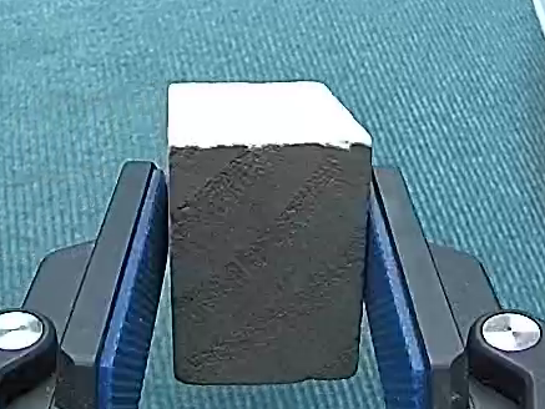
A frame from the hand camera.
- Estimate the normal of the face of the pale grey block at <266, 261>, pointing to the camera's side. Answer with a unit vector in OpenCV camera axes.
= (0.08, 0.37, -0.93)
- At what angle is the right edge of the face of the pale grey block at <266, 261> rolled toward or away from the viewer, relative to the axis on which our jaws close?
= away from the viewer by 3 deg
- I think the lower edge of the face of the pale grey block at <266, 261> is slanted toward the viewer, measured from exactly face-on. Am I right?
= no
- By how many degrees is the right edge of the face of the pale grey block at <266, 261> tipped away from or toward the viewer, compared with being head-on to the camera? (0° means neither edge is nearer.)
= away from the viewer by 5 deg
